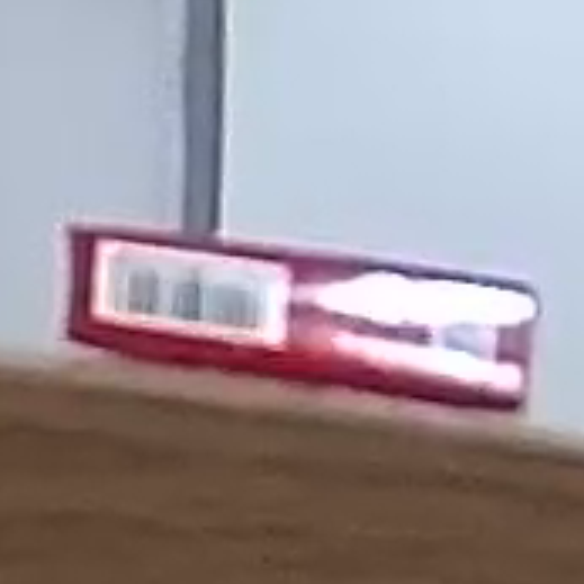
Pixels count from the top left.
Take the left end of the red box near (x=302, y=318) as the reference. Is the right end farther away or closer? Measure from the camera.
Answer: Closer.
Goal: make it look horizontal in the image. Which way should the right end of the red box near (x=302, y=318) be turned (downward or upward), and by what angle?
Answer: Turn it up by 8°.
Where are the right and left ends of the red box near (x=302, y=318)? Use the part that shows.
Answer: (x=536, y=353) and (x=66, y=288)
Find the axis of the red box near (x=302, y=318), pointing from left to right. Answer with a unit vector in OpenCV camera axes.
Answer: [0.98, 0.09, -0.16]
